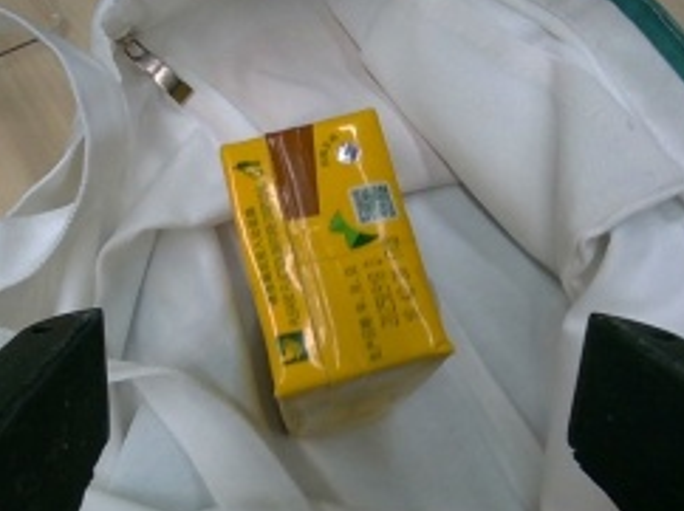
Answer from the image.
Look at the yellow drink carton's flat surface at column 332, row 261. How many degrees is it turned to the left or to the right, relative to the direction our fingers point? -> To the left by 4 degrees
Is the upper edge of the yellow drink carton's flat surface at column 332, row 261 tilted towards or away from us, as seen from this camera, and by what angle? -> Away from us by 20 degrees
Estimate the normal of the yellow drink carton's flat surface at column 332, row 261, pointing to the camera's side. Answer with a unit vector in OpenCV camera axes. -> x=0.05, y=-0.35, z=-0.94
